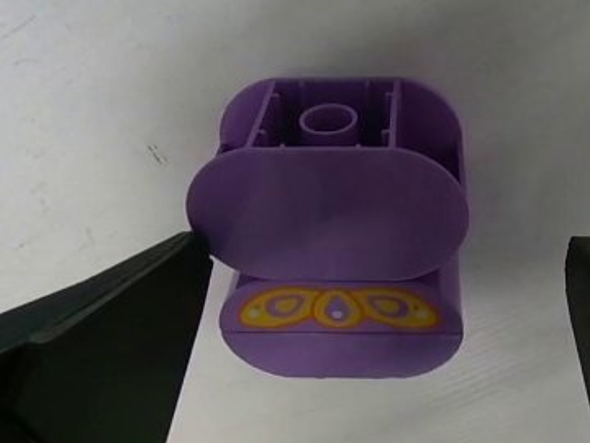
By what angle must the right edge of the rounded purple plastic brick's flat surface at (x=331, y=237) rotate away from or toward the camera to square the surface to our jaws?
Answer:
Turn it 3° away from the camera.
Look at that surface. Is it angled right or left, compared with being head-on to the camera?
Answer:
Left.
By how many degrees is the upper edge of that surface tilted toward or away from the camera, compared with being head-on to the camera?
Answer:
36° toward the camera.
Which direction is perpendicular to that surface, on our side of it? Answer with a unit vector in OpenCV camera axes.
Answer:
x=-0.21, y=0.56, z=-0.80
